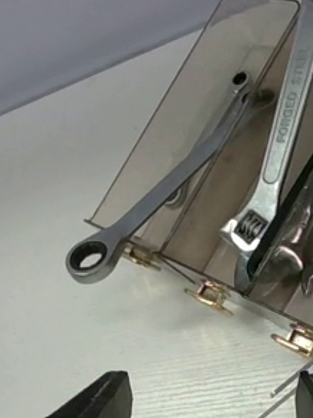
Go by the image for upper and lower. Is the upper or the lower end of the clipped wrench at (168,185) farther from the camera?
The upper end.

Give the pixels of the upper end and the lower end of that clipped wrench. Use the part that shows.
(266,87) and (75,279)

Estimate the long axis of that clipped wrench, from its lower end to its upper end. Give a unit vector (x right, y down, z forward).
(0.63, -0.64, 0.44)

